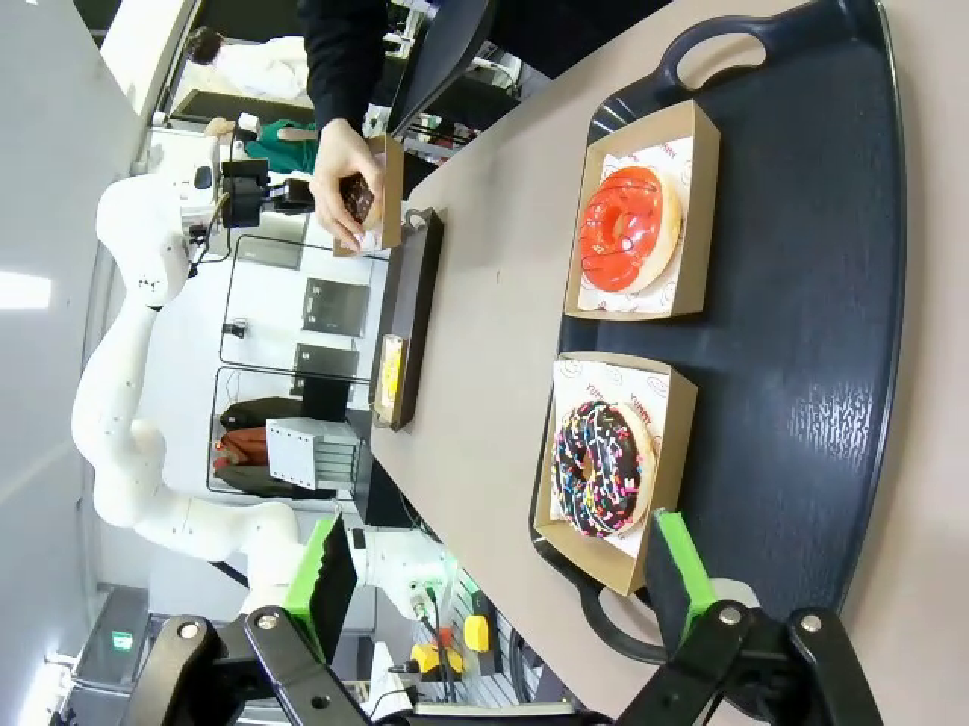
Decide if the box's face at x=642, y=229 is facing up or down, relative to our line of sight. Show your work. Normal (right, down, forward): (-0.86, -0.11, -0.50)
Result: up
